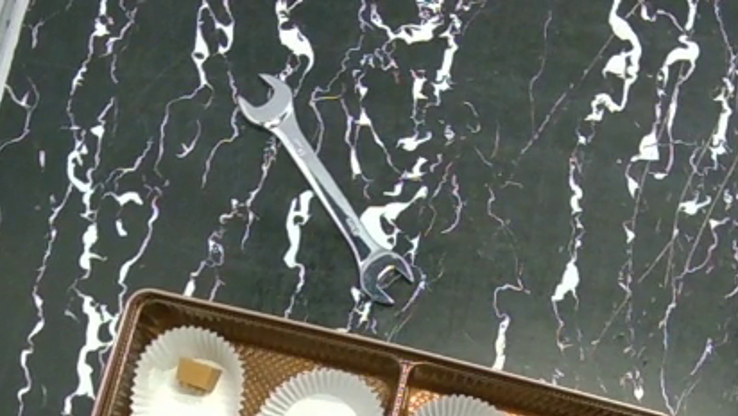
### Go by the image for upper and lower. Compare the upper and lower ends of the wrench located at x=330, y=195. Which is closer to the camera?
Lower

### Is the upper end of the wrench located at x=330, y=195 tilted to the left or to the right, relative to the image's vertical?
Left

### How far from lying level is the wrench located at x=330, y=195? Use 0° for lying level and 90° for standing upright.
1°

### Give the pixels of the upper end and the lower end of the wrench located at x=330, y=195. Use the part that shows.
x=254, y=80 and x=399, y=299

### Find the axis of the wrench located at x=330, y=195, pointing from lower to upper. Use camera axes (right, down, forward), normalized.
x=-0.54, y=-0.78, z=0.32

